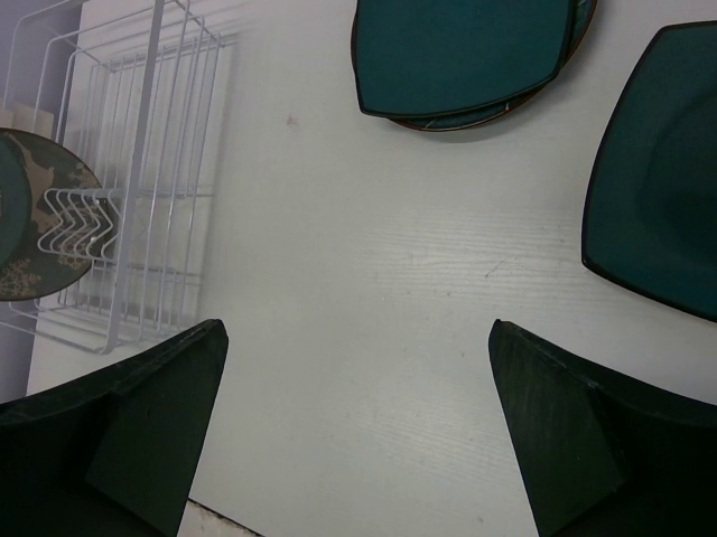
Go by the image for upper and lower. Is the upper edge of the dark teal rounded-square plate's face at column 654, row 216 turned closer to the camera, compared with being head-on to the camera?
no
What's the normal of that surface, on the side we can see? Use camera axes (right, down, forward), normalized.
x=-0.44, y=-0.12, z=-0.89
